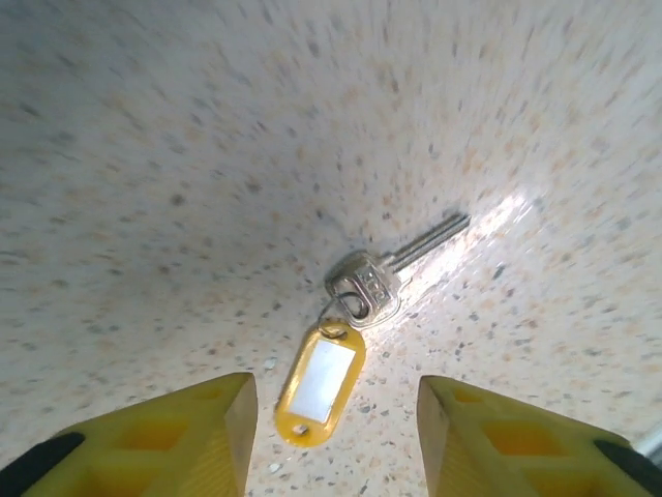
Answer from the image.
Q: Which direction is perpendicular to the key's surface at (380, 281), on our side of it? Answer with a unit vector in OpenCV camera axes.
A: x=0.10, y=0.19, z=-0.98
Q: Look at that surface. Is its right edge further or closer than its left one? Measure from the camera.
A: Further
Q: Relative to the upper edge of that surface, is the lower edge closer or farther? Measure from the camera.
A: Farther
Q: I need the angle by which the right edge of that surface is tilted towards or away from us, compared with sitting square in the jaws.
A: 7° away from us
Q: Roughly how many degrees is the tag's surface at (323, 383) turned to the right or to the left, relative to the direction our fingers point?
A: 5° to the right
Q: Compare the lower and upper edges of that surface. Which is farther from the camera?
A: The lower edge
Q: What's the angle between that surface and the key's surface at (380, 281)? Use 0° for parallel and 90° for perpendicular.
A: 3°
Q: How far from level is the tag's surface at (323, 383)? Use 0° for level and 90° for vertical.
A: 2°
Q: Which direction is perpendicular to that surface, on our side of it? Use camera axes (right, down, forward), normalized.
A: x=0.06, y=0.18, z=-0.98
